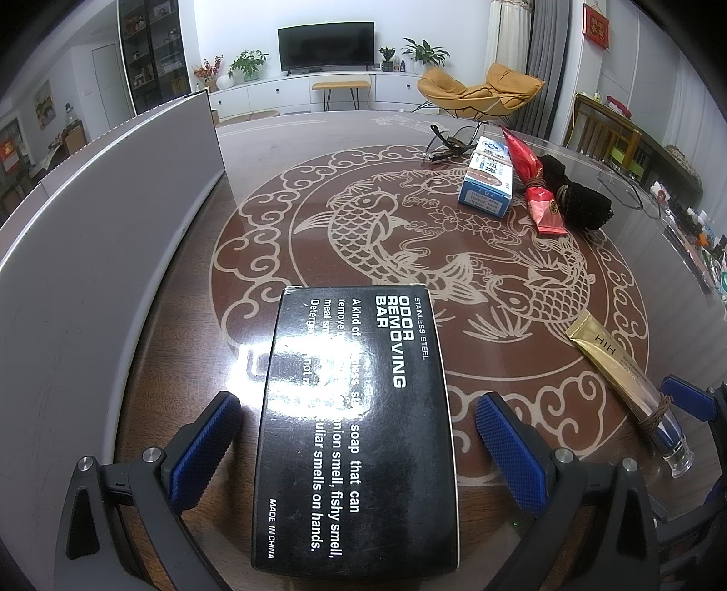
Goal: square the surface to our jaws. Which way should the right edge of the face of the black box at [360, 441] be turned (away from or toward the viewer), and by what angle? Turn it 1° away from the viewer.
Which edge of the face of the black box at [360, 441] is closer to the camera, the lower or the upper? Lower.
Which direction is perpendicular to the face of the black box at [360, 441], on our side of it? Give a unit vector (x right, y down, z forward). (0.01, -0.64, -0.77)
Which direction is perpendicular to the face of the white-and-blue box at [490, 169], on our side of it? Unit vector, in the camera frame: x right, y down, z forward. (0.03, -0.60, -0.80)
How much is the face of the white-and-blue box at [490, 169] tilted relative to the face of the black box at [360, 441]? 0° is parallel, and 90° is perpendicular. 3°.
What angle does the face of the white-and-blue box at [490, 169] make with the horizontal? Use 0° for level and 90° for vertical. 3°.
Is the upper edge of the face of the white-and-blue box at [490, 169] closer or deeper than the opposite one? Deeper.
